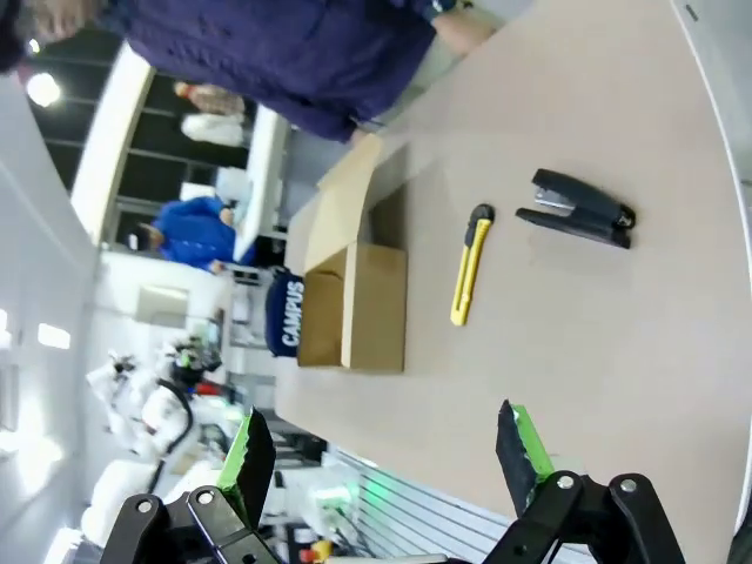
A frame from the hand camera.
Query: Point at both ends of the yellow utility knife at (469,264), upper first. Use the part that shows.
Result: (482,203) and (455,324)
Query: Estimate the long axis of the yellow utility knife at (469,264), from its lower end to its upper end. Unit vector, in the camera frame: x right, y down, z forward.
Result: x=0.19, y=-0.97, z=-0.16
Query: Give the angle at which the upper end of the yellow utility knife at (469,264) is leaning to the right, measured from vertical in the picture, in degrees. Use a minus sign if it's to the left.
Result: 12
